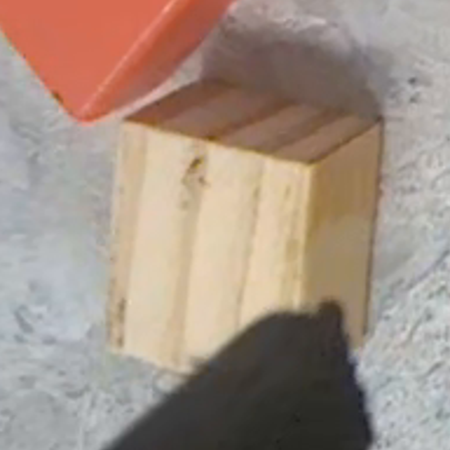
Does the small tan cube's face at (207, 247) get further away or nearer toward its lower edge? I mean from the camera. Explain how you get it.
Normal (right, down, forward): (-0.61, 0.37, -0.70)
Result: further away
